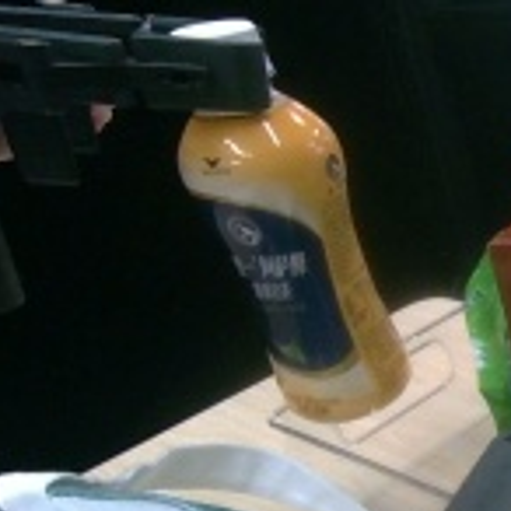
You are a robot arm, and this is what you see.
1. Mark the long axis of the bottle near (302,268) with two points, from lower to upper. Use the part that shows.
(360,417) and (238,99)
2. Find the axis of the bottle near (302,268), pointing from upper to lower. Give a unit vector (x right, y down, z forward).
[0.31, 0.92, 0.24]
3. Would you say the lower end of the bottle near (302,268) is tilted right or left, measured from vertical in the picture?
Right.
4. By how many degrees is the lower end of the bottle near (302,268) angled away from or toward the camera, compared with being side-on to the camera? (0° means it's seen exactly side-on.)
Away from the camera by 16 degrees.
